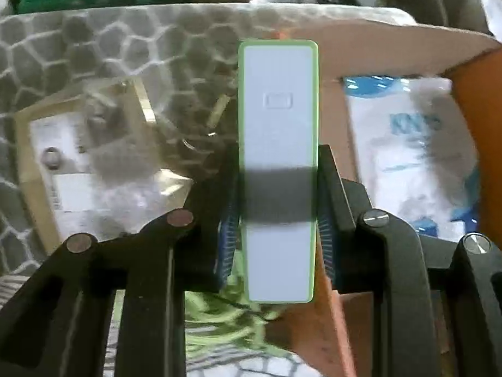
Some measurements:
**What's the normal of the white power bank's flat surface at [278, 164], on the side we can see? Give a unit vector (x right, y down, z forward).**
(-0.01, 0.27, -0.96)

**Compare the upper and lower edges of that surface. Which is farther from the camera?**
Lower

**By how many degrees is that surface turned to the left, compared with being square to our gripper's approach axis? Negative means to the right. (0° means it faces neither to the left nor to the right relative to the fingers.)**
-3

